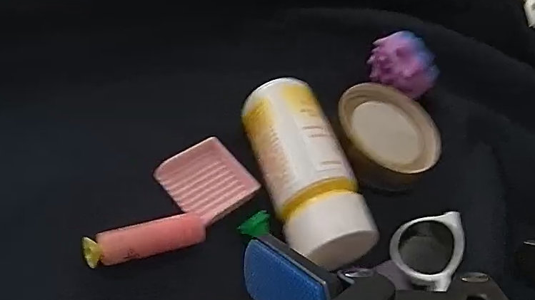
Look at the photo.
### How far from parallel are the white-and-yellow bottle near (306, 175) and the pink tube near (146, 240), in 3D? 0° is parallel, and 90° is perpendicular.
79°

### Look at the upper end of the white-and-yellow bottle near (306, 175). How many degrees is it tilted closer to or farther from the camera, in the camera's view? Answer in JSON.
{"direction": "farther", "degrees": 30}

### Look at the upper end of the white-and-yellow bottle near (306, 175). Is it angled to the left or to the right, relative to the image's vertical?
left

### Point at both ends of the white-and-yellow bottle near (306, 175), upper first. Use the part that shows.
(266, 83) and (341, 268)

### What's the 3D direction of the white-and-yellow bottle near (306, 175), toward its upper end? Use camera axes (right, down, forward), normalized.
(-0.31, -0.78, 0.54)

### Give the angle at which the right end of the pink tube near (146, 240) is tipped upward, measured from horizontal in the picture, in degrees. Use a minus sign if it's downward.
12

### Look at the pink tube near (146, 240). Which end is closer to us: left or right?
left

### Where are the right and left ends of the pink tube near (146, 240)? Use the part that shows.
(206, 226) and (85, 253)

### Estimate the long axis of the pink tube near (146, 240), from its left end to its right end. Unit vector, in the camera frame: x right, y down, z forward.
(0.79, -0.15, 0.60)

